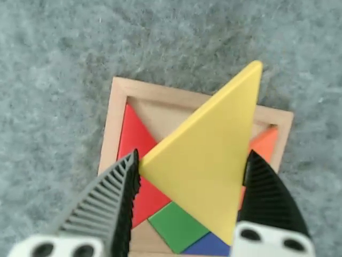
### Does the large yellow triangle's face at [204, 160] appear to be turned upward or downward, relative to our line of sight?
down

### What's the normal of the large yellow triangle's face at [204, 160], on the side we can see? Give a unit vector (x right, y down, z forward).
[-0.01, 0.43, -0.90]

